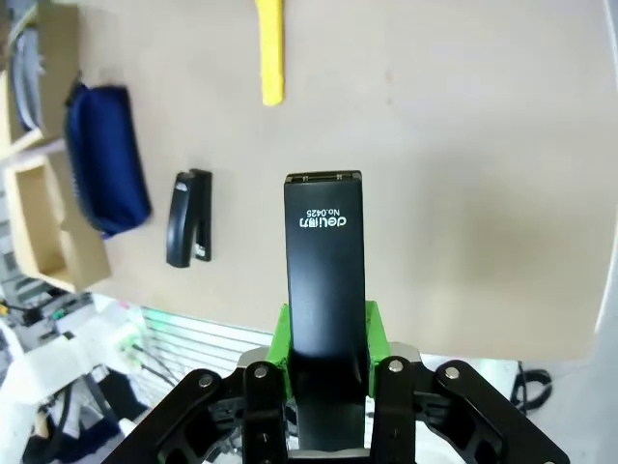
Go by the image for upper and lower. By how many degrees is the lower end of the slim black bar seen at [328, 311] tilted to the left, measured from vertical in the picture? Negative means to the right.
-1

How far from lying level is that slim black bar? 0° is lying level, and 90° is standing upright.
16°

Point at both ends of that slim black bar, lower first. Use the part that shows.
[330, 450] and [325, 171]

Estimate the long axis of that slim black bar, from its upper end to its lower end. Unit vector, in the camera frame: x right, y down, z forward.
x=0.03, y=1.00, z=0.00

